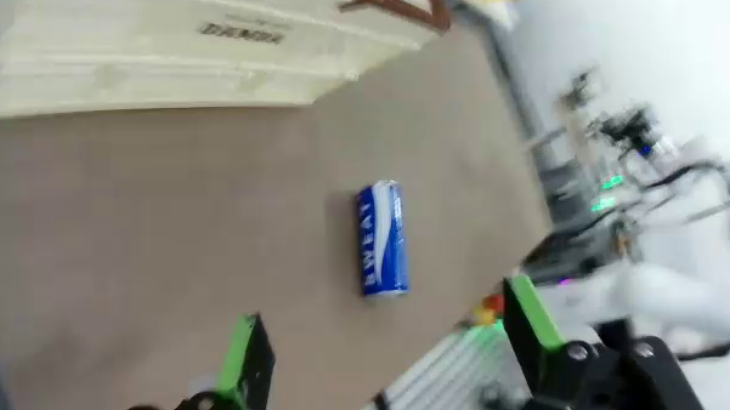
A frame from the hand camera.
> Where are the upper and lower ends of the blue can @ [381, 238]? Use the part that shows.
[380, 181] and [382, 295]
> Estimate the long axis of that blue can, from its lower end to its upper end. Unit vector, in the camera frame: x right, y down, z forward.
[-0.02, -0.97, 0.23]
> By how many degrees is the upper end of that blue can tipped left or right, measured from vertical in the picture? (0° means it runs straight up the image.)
left by 1°
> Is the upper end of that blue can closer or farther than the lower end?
farther
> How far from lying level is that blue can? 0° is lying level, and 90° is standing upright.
3°
